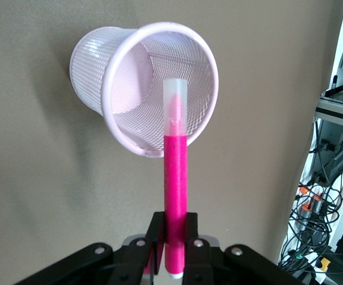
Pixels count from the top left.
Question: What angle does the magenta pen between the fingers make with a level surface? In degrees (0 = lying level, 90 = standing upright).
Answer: 17°.

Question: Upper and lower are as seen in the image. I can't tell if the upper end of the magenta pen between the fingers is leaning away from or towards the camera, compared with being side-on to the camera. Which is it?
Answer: Towards.

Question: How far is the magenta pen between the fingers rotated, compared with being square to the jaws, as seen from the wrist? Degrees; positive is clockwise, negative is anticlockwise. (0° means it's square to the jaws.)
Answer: 1

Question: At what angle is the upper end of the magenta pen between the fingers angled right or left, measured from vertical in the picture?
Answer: 0°.

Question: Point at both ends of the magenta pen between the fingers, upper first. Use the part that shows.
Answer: (175, 78) and (175, 278)

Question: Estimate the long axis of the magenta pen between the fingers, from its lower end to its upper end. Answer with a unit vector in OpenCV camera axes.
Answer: [0.00, -1.00, -0.09]

